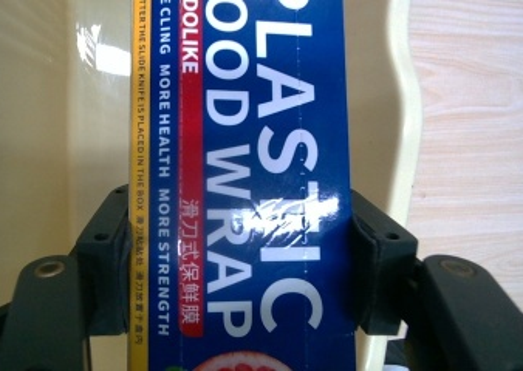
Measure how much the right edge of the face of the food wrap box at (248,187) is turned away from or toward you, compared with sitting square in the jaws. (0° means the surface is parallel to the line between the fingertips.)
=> 3 deg away from me
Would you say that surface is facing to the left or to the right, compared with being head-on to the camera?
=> To the right
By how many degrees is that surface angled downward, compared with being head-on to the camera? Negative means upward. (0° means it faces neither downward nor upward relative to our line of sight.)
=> -6
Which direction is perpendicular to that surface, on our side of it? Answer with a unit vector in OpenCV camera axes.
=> x=0.24, y=-0.10, z=-0.97
